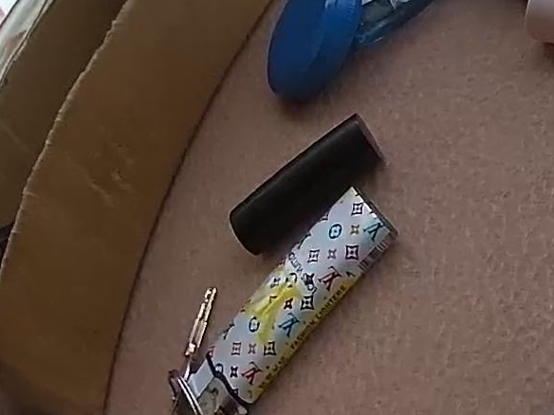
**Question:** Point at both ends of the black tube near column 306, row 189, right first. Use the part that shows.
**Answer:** column 372, row 135 and column 242, row 247

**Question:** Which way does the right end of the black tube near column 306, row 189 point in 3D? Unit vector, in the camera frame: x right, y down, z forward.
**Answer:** (0.75, -0.59, -0.30)

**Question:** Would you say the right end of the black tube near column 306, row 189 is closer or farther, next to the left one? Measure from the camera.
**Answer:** Closer

